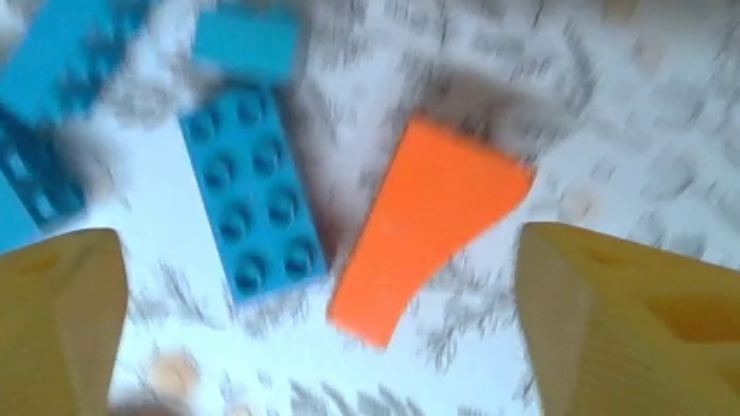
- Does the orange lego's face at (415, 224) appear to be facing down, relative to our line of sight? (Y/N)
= Y
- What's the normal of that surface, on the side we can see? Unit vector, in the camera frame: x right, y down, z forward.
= x=-0.05, y=0.17, z=-0.98
